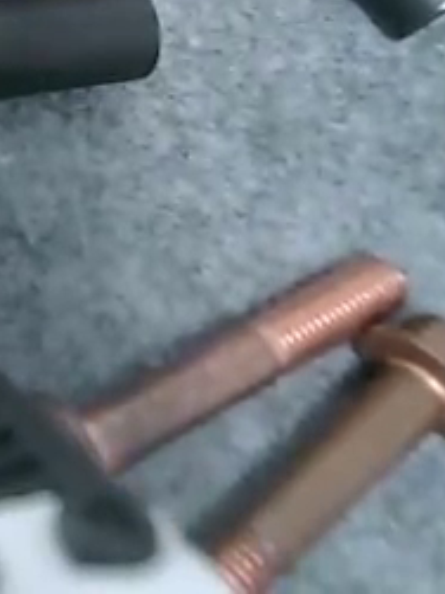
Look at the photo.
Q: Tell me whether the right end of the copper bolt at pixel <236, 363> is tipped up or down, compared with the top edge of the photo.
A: up
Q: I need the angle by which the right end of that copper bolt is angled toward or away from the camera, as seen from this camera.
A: 33° away from the camera
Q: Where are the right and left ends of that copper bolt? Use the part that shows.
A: <397, 269> and <83, 451>
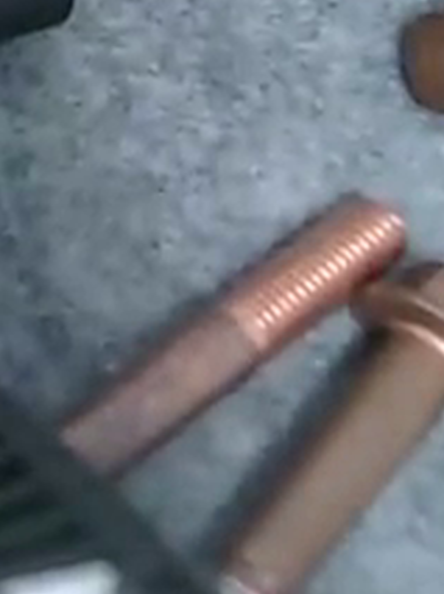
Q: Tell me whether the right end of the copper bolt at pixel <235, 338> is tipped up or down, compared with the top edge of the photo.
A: up
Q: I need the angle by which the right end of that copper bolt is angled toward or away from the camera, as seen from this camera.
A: 30° away from the camera
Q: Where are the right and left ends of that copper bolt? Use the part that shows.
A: <396, 212> and <79, 460>
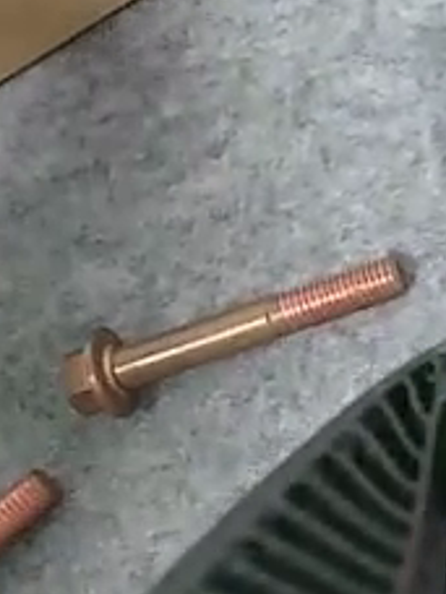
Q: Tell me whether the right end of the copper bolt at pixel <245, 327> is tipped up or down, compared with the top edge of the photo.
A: up
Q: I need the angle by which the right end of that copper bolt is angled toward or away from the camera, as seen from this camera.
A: 17° toward the camera
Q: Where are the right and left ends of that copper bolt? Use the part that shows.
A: <408, 272> and <66, 388>
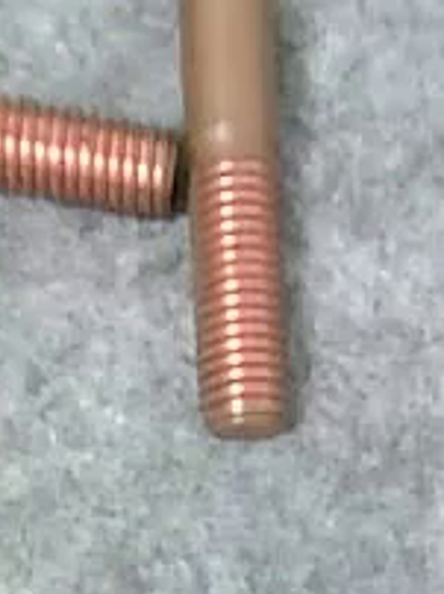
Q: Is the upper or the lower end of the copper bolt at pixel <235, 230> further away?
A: the upper end
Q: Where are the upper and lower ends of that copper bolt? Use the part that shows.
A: <225, 0> and <243, 437>
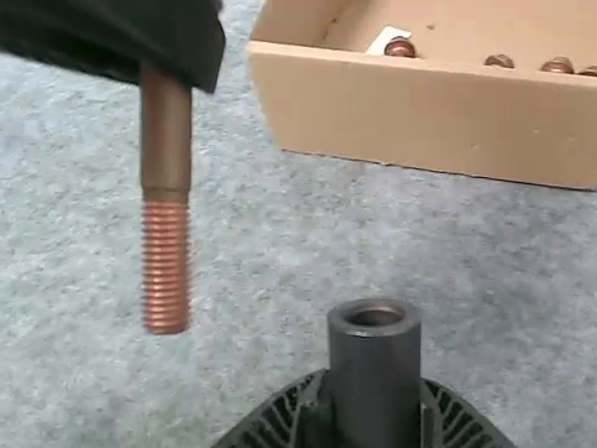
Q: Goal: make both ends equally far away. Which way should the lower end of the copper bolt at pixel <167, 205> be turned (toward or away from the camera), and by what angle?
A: turn it 1° away from the camera
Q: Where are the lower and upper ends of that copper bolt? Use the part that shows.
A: <167, 333> and <168, 68>
